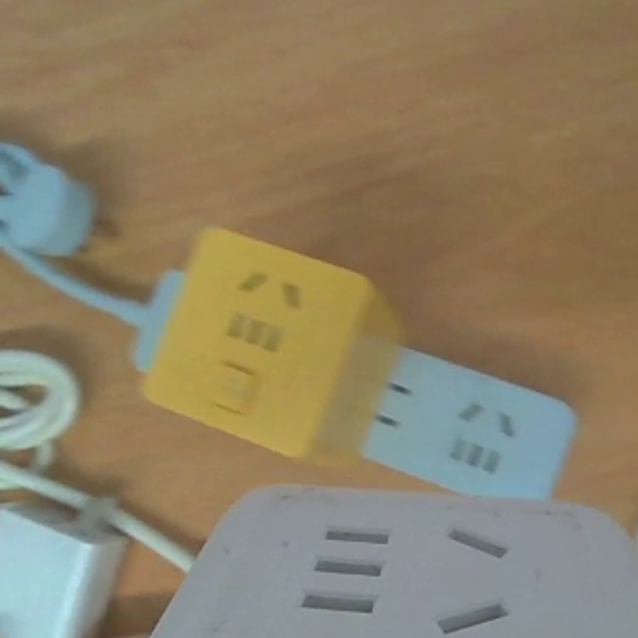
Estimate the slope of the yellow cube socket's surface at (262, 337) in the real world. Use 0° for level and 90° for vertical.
0°.
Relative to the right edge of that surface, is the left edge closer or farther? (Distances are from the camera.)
Farther.
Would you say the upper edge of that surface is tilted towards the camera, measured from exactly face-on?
No.
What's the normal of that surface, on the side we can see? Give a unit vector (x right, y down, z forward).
x=-0.28, y=-0.26, z=-0.92
